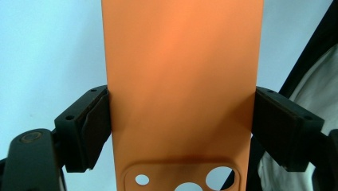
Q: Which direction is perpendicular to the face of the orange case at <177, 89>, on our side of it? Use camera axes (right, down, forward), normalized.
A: [0.02, 0.22, -0.98]
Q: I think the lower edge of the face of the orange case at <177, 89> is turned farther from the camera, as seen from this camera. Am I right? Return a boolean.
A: true
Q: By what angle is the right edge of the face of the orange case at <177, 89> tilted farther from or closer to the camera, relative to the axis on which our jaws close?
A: 1 degree farther
